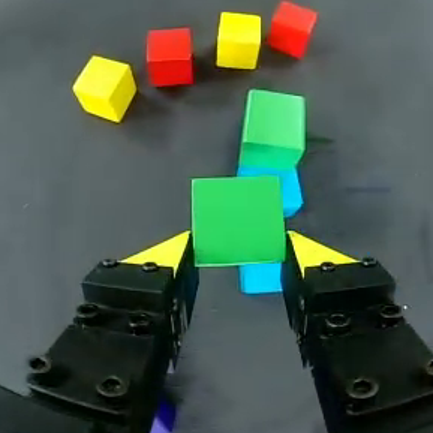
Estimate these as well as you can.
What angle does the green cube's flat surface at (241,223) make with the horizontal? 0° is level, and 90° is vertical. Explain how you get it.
Normal (right, down, forward): (-0.05, -0.13, -0.99)
Up: (0.01, -0.21, -0.98)
Result: 6°.
